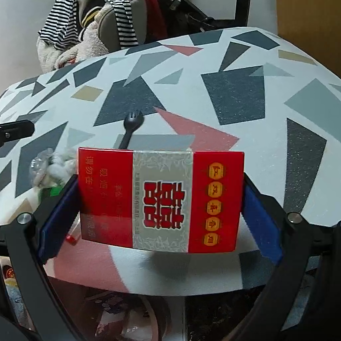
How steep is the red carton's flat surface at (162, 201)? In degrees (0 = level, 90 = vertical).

40°

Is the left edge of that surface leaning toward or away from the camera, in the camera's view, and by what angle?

away by 8°

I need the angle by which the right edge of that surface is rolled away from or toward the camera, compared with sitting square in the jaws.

toward by 8°

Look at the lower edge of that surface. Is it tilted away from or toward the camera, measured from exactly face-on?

away

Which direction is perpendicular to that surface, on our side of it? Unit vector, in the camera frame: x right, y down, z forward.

[-0.09, 0.07, -0.99]

